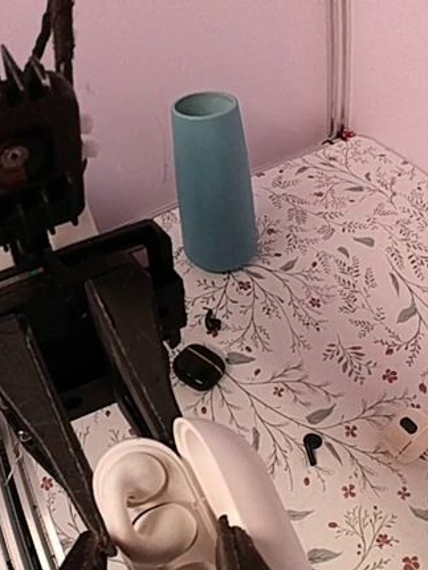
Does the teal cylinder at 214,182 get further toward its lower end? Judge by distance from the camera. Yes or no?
yes
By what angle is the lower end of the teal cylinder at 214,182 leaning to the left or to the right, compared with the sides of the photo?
8 degrees right
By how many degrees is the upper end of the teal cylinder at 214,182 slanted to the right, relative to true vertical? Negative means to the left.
0
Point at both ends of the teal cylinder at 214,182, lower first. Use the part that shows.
226,272 and 200,92
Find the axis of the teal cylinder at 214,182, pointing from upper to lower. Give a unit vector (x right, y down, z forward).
x=0.10, y=0.72, z=0.69
